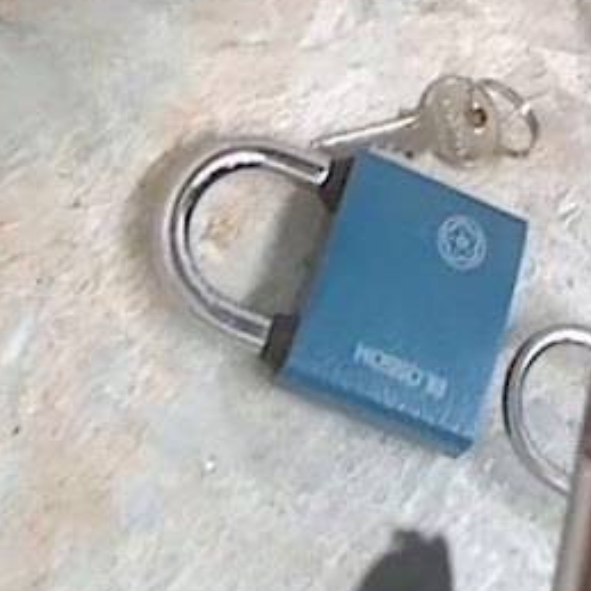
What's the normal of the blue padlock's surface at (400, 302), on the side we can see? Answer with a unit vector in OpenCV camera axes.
(0.23, -0.25, -0.94)
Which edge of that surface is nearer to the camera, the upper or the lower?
Lower
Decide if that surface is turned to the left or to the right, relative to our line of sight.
Right
